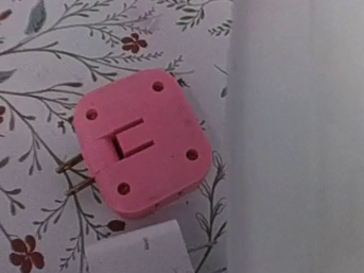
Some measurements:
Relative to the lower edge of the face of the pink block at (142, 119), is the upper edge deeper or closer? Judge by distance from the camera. deeper
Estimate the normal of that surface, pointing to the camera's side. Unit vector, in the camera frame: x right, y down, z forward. (0.07, -0.38, -0.92)
